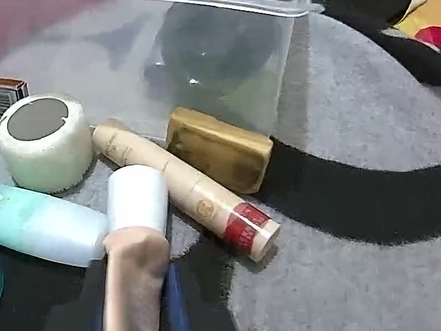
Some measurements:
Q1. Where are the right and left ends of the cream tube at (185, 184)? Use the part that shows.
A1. (270, 247) and (99, 122)

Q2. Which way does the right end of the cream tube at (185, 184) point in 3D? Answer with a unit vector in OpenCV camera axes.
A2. (0.77, 0.51, -0.37)

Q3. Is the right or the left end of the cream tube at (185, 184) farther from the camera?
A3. left

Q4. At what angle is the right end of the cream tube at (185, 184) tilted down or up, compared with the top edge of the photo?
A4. down by 36 degrees

